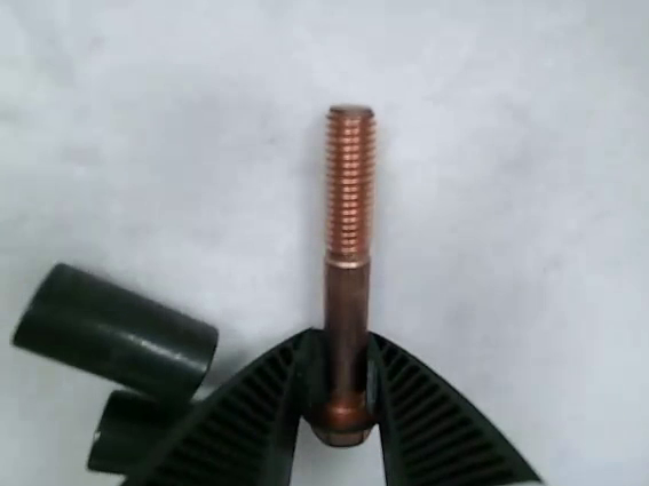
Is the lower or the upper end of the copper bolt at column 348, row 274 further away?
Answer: Lower.
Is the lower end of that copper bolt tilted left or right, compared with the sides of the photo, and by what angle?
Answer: 2° left.
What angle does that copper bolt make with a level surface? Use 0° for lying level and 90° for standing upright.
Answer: 5°.
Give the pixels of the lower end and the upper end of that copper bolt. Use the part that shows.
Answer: column 343, row 445 and column 353, row 105
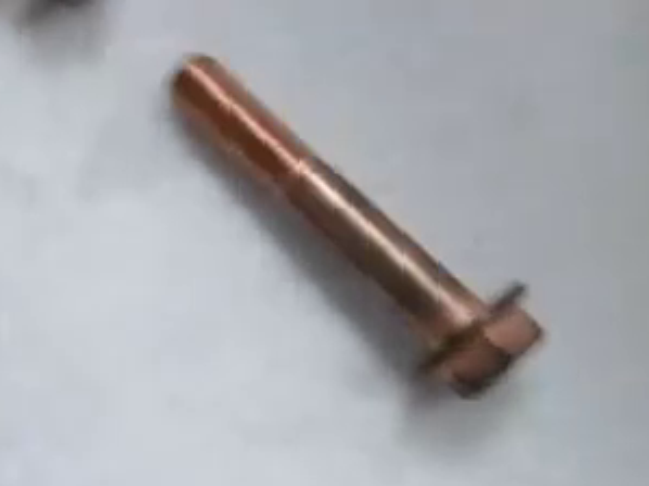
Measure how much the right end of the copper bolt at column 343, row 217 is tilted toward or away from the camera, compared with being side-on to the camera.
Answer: 8° toward.
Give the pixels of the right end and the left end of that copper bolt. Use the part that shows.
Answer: column 508, row 370 and column 181, row 64
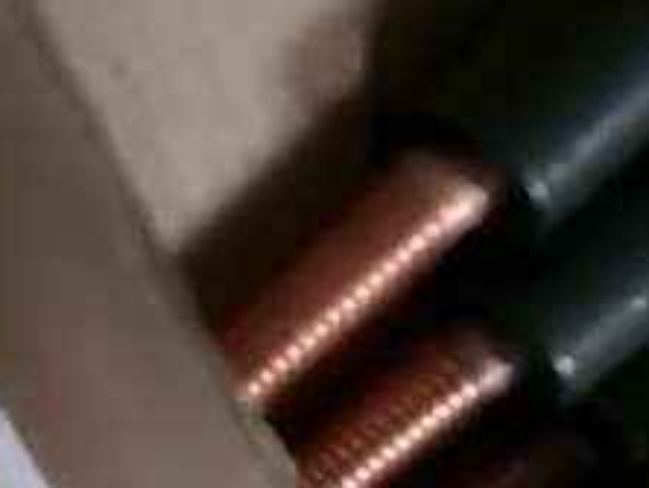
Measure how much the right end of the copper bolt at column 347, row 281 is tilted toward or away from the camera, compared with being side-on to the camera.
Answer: 4° away.
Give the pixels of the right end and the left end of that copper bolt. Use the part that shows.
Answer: column 470, row 165 and column 233, row 387
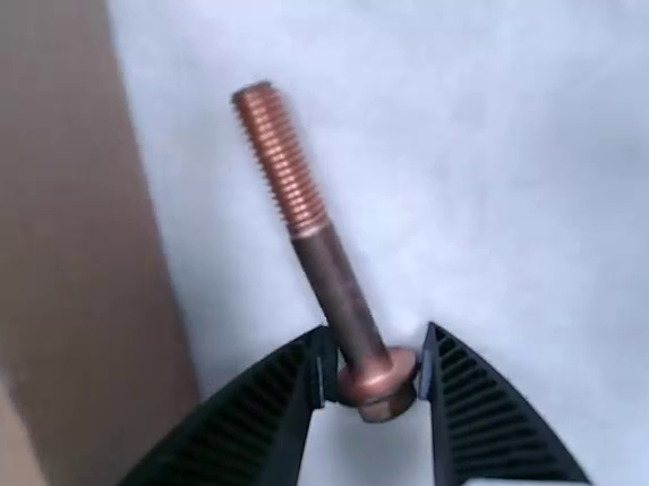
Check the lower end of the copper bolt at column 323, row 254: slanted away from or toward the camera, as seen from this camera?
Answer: Away.
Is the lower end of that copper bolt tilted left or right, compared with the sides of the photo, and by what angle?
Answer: 23° right.
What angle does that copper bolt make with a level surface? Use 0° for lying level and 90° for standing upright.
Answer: 8°.
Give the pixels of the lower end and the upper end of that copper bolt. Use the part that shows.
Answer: column 393, row 418 and column 250, row 85
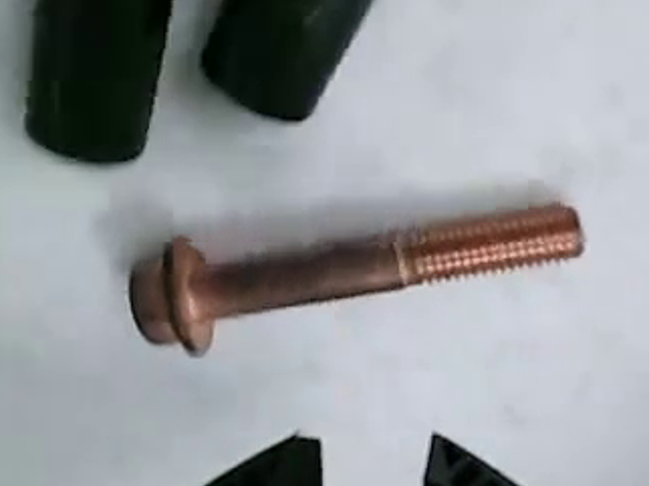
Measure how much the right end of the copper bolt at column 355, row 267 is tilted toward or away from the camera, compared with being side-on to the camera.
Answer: 9° toward.
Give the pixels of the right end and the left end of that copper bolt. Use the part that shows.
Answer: column 581, row 227 and column 132, row 306
